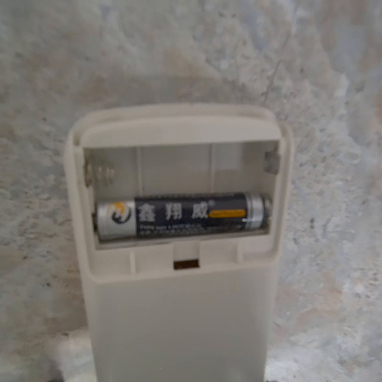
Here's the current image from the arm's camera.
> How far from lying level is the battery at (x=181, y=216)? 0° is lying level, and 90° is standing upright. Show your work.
Ends: right (x=271, y=211); left (x=95, y=221)
Axis, left to right (right, down, forward): [0.97, -0.03, 0.23]
Up: [0.25, 0.19, -0.95]
Result: 1 degree
